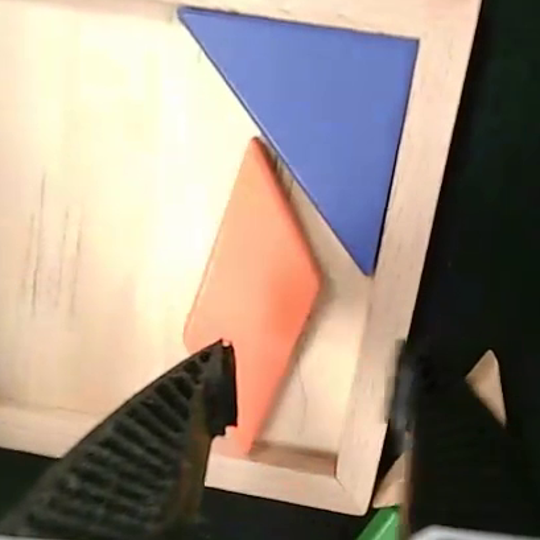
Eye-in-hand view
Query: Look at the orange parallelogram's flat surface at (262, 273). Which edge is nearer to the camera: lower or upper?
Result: Upper.
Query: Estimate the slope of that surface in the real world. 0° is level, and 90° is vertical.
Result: 5°.
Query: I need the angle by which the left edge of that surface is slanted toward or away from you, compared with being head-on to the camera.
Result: Away by 14°.
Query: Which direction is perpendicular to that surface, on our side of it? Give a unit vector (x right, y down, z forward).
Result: x=-0.22, y=0.29, z=-0.93
